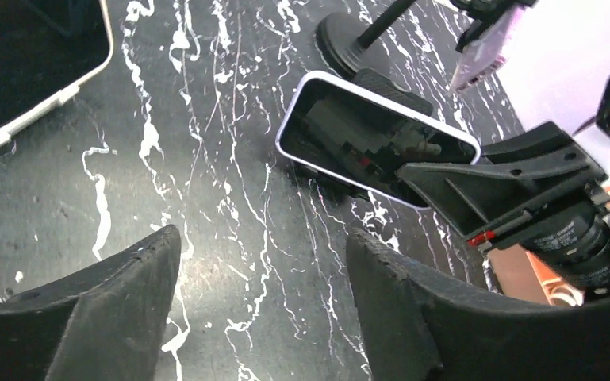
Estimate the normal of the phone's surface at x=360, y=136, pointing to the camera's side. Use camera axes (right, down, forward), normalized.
x=-0.11, y=0.64, z=-0.76
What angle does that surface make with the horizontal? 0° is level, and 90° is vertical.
76°.
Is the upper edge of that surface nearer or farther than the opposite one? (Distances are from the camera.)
Nearer.
